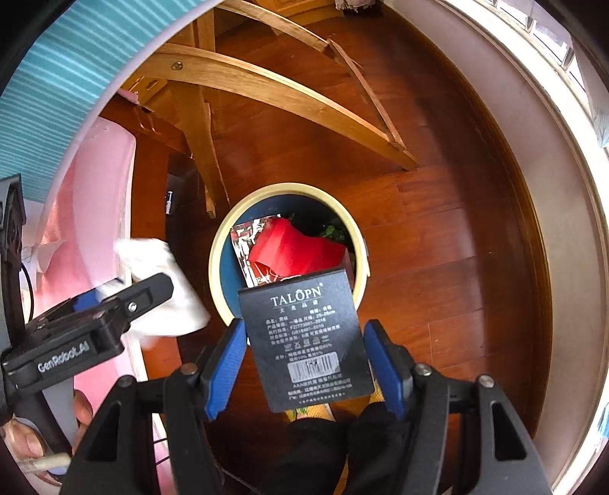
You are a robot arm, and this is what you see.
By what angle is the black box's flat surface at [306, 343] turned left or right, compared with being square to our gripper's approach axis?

right by 1°

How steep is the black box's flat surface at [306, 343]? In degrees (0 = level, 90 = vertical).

21°

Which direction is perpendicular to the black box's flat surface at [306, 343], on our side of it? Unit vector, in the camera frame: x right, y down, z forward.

x=0.01, y=-0.27, z=-0.96

